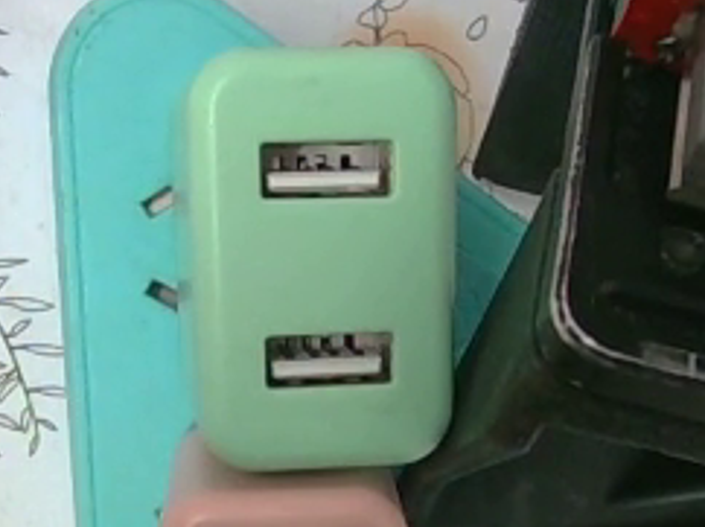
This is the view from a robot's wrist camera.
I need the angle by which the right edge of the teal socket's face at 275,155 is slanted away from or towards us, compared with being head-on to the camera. 5° away.
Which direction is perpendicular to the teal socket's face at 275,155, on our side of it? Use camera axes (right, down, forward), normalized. (0.15, 0.11, -0.98)
